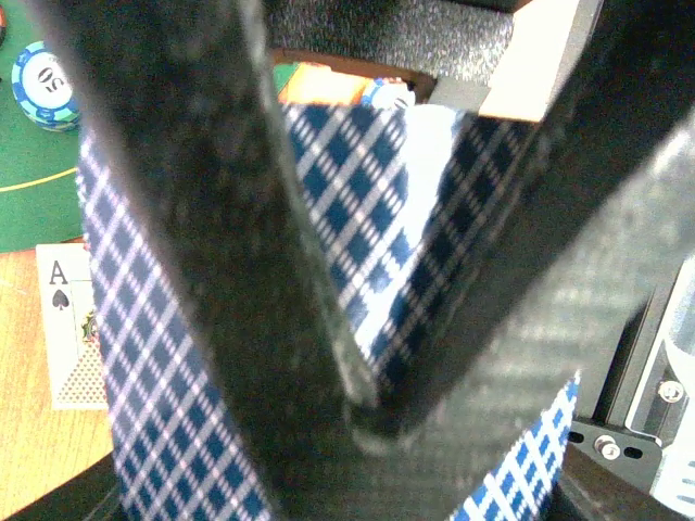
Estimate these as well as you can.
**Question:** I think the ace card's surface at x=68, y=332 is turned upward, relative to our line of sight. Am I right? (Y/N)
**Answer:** N

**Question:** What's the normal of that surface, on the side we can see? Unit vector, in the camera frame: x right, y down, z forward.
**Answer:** [0.01, 0.10, -0.99]

